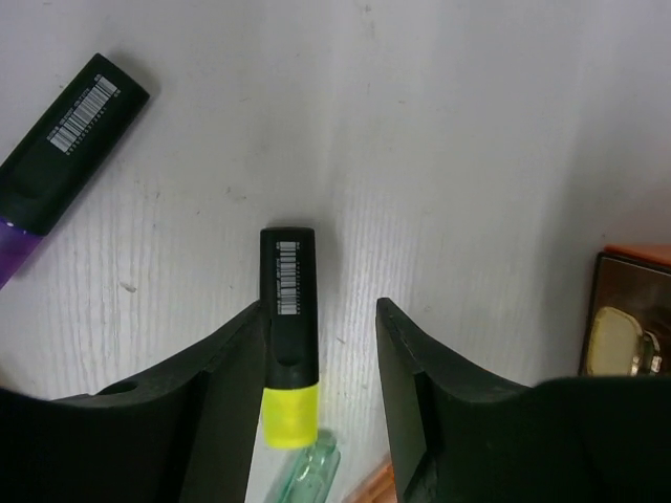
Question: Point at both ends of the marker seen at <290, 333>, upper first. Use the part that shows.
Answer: <290, 227> and <290, 448>

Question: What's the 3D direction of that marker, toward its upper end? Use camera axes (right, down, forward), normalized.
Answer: [0.02, -0.99, -0.13]

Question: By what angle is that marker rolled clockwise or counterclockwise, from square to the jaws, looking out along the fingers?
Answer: clockwise by 2 degrees

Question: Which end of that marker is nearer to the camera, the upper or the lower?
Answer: upper

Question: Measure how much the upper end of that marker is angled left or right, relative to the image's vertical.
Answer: 0 degrees

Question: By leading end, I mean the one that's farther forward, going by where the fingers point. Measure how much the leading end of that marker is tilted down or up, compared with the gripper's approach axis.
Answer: up by 48 degrees

